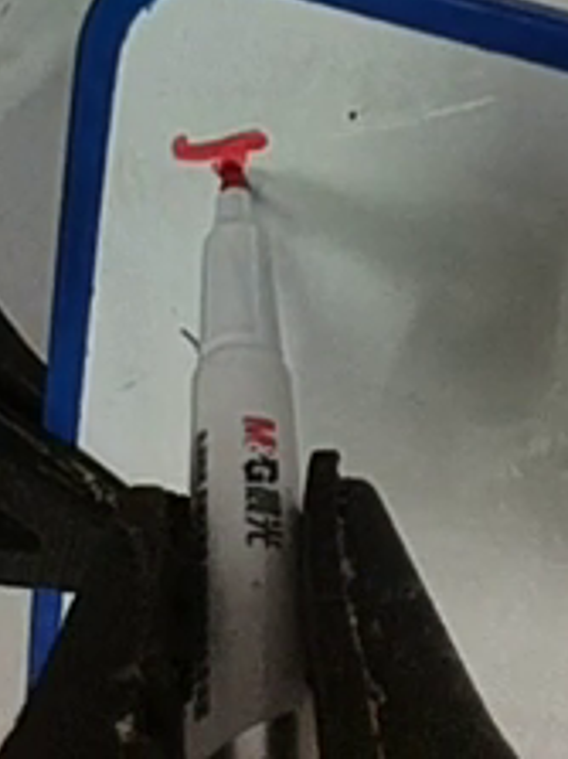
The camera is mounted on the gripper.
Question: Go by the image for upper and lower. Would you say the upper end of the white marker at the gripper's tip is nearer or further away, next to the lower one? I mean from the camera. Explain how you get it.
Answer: Ends: upper x=236, y=158; lower x=256, y=757
Axis, lower to upper (right, down, forward): (-0.05, -0.62, 0.78)
Result: further away

